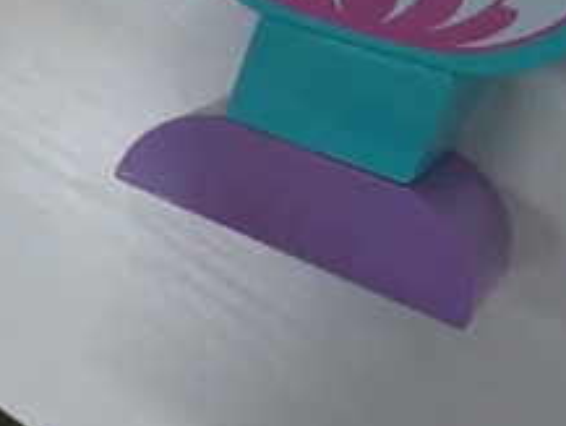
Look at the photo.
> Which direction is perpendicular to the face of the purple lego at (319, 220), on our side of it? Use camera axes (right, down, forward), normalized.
[-0.32, 0.23, -0.92]
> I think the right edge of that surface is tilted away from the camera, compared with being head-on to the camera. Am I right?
No
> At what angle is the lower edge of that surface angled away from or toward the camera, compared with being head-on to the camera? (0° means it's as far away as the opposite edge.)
15 deg away
